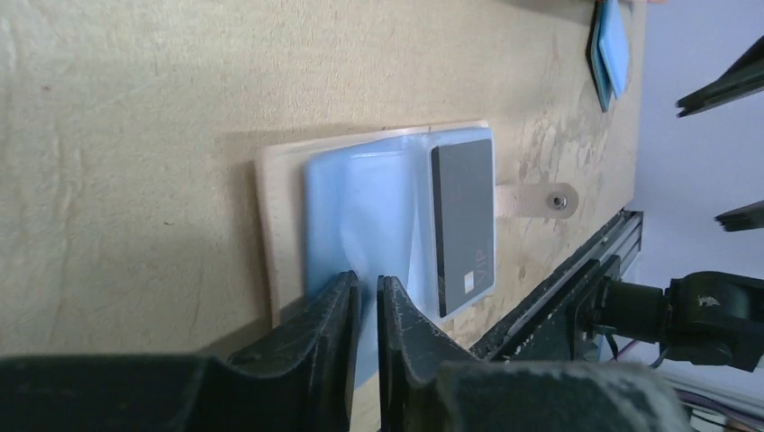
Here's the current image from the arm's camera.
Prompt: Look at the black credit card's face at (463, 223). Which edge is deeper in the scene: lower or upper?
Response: Lower

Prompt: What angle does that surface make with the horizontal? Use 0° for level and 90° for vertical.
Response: 2°

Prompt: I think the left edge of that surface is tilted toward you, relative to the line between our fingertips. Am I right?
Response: Yes

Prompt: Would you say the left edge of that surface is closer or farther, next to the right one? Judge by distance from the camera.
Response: Closer

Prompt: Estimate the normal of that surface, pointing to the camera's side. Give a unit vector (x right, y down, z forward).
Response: x=0.71, y=0.10, z=-0.69

